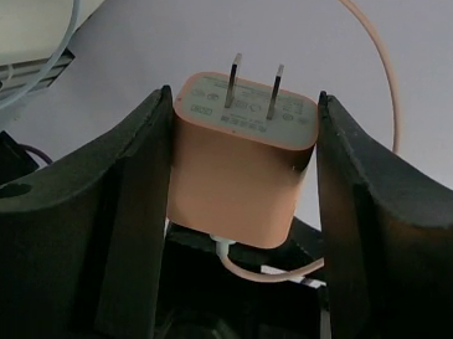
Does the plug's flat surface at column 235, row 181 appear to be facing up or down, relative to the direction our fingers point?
Up.

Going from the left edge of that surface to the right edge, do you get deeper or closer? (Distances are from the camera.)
Closer.

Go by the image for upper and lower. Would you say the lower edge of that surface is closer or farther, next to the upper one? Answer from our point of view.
Farther.

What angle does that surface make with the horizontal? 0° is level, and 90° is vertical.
76 deg.

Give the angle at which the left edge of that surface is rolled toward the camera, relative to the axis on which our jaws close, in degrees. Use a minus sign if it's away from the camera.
-7

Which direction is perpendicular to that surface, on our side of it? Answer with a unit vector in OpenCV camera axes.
x=-0.19, y=0.68, z=-0.70

